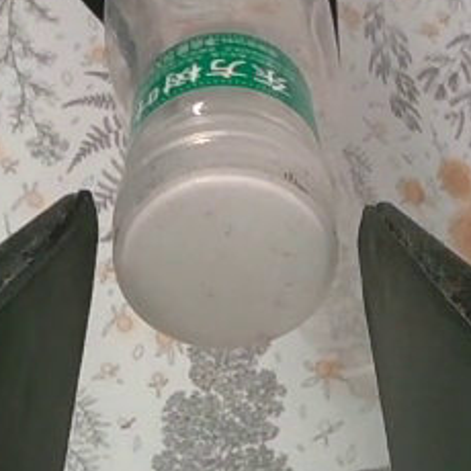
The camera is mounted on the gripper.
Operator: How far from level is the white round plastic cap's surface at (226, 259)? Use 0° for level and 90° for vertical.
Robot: 53°
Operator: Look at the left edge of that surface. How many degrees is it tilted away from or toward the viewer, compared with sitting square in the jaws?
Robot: 3° toward the viewer
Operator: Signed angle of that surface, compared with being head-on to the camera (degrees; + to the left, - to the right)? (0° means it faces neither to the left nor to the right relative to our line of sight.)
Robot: -2
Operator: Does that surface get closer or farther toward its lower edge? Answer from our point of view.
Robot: Farther
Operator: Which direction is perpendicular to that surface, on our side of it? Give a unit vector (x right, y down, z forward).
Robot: x=0.04, y=0.57, z=-0.82
